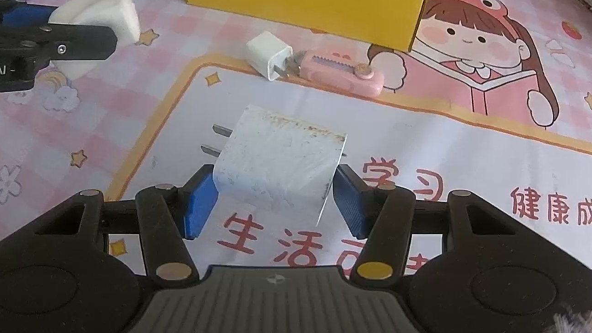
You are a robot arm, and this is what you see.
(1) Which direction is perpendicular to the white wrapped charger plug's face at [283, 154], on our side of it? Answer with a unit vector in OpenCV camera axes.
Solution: [0.02, -0.41, -0.91]
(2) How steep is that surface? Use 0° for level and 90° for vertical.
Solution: 4°
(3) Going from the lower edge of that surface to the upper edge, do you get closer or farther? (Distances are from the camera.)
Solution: farther
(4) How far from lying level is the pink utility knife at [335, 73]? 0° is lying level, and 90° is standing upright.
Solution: 2°
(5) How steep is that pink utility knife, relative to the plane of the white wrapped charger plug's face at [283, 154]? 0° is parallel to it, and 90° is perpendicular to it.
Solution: 3°
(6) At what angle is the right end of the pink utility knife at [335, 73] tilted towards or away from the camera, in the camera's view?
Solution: towards by 10°
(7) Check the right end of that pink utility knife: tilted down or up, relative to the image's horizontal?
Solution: down
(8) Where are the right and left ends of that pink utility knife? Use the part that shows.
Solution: [383, 86] and [288, 60]
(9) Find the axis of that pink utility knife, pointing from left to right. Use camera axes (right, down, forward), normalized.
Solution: [0.92, 0.33, -0.19]
